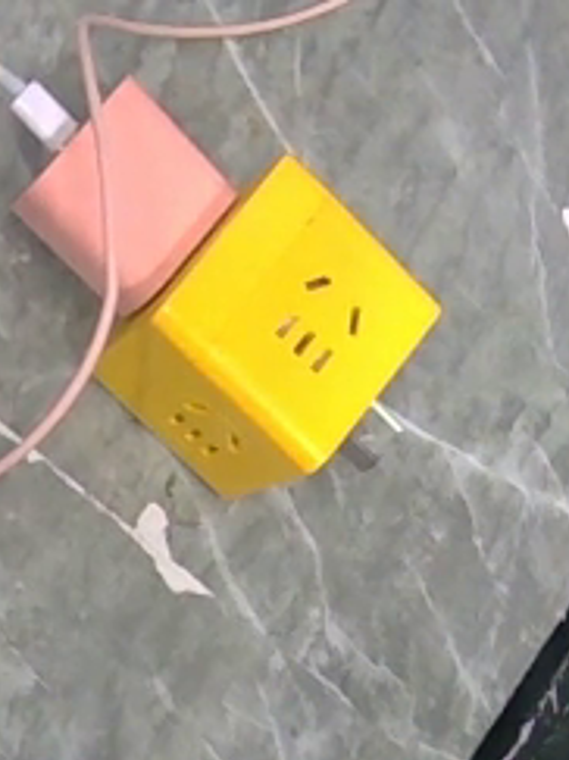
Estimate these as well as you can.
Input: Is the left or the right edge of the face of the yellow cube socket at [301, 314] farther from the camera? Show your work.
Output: Normal (right, down, forward): (0.42, -0.21, -0.88)
Result: Right
